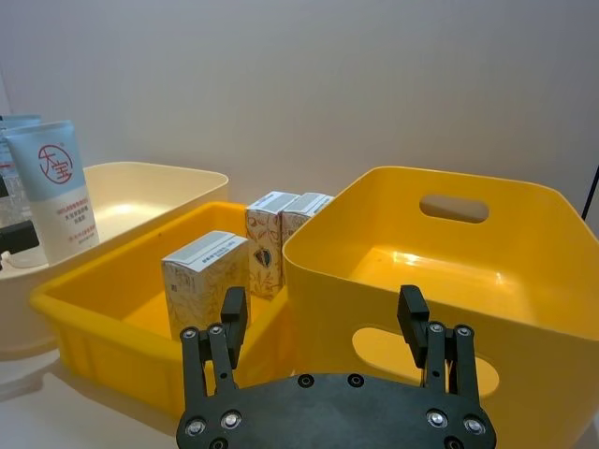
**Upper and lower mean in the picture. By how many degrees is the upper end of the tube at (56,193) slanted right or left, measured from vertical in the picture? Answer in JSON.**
{"direction": "left", "degrees": 15}

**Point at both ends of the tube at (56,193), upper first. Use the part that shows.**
(37,122) and (74,258)

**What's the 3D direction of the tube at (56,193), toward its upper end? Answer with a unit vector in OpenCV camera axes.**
(-0.11, -0.96, -0.25)

